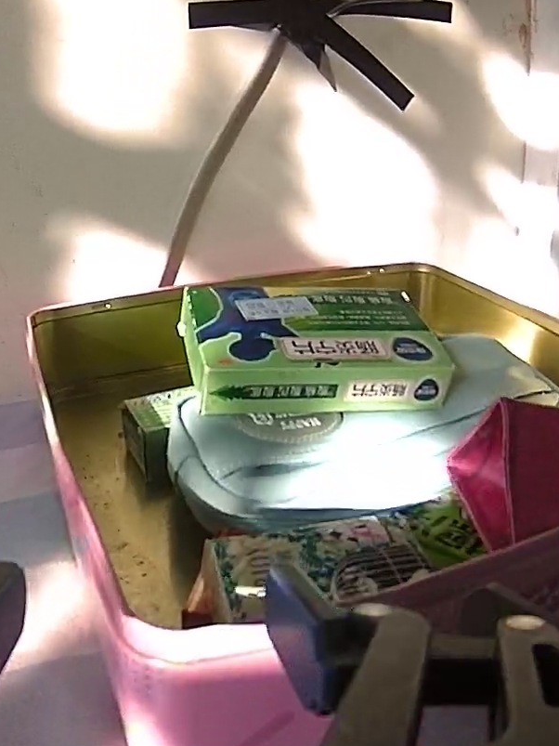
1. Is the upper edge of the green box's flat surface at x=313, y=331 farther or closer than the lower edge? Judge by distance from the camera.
farther
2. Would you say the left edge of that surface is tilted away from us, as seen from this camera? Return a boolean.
false
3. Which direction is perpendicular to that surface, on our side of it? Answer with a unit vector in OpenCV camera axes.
[0.13, -0.82, -0.55]
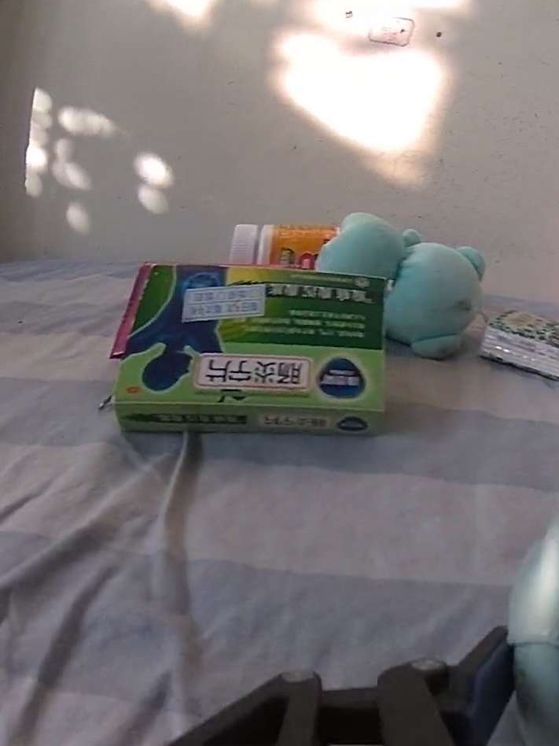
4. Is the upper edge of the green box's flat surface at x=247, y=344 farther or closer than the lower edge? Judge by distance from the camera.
farther
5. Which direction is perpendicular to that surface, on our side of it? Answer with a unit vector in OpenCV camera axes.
[0.00, -0.58, -0.82]
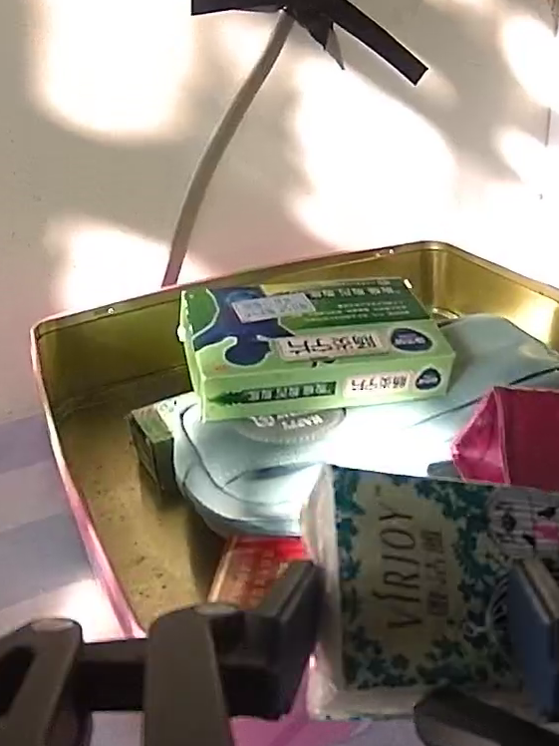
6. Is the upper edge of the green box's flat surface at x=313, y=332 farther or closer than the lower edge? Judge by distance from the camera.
farther
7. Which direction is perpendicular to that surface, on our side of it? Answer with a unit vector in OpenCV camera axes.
[0.04, -0.80, -0.60]
